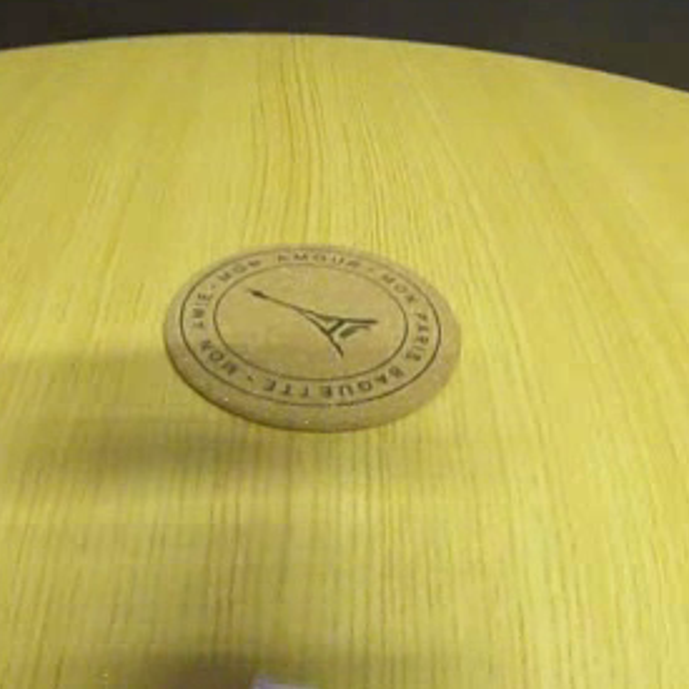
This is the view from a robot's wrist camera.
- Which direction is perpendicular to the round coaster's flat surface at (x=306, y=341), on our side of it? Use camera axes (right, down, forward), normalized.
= (0.10, -0.71, -0.69)
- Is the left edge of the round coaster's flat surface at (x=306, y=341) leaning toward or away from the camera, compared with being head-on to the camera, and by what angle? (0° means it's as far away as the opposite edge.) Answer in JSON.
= {"direction": "toward", "degrees": 5}
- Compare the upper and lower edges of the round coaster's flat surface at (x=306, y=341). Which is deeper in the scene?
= Upper.
